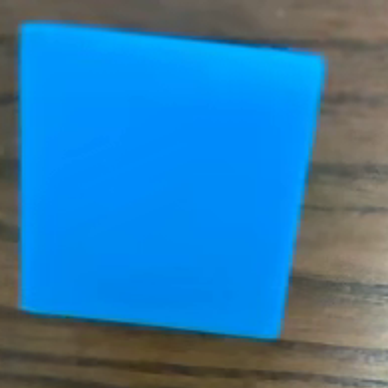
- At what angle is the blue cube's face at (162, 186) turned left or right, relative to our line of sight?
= 6 degrees left
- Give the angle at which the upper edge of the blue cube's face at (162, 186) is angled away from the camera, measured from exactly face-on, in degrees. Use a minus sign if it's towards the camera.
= -5
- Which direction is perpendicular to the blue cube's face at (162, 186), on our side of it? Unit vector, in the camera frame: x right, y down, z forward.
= [-0.06, 0.10, -0.99]
